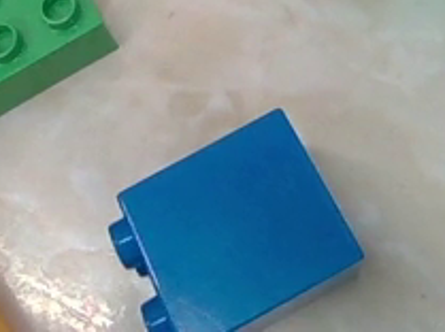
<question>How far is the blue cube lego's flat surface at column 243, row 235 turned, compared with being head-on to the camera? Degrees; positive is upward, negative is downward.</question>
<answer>8</answer>
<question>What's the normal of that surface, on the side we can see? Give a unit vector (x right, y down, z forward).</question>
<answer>x=-0.09, y=-0.20, z=-0.98</answer>
